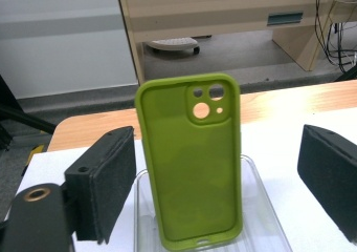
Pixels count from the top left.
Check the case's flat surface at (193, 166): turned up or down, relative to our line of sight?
down
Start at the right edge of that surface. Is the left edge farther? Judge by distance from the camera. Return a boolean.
false
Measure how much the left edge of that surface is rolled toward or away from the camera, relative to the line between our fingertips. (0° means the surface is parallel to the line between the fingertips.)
toward the camera by 8°
